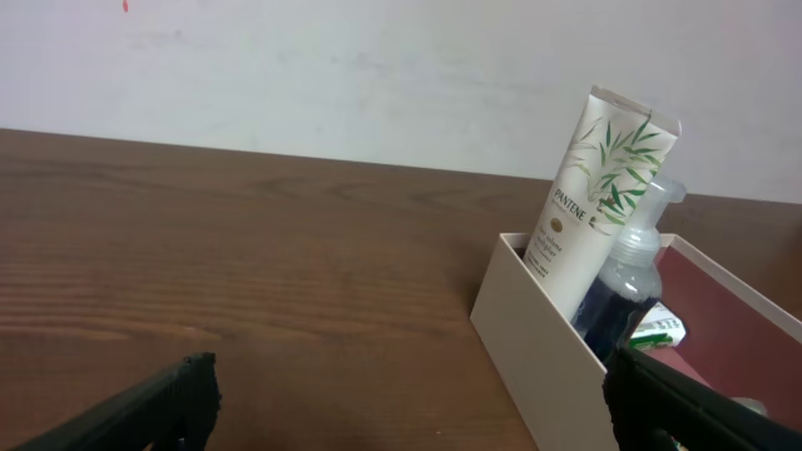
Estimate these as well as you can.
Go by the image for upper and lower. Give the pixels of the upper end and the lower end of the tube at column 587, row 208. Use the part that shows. column 639, row 97 and column 540, row 307
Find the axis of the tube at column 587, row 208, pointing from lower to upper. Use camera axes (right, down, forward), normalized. (0.18, -0.84, -0.50)
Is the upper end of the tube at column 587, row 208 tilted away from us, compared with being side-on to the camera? No.
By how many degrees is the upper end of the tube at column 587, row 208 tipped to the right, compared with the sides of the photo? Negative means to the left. 25
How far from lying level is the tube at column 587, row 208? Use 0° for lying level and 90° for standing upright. 89°.
